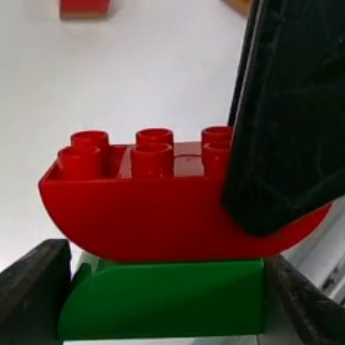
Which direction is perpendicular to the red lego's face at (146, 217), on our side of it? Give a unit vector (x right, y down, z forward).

(-0.01, 0.31, -0.95)

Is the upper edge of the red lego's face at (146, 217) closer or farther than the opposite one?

Closer.

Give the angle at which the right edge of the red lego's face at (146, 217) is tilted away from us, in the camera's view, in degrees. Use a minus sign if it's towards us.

-3

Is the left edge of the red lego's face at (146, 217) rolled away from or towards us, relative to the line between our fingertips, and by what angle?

Towards us by 1 degree.

